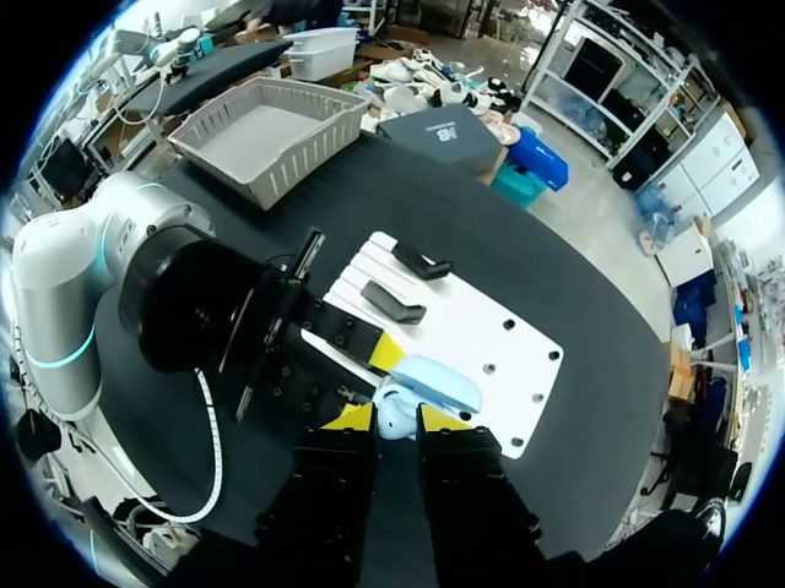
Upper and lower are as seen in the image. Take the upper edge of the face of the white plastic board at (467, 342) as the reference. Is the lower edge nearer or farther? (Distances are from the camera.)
Nearer
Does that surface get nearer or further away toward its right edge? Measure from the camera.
Further away
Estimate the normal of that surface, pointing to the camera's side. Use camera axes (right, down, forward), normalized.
(0.09, -0.34, -0.94)
